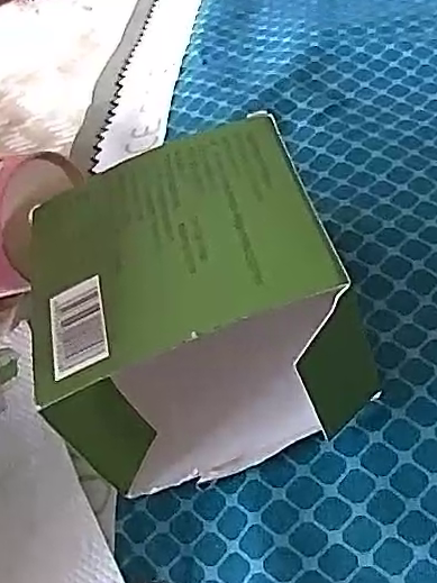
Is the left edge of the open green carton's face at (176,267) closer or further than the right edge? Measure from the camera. Further.
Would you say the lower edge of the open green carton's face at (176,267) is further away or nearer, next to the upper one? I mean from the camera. Nearer.
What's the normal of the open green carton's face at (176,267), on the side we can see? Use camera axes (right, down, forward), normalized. (-0.30, -0.64, -0.71)
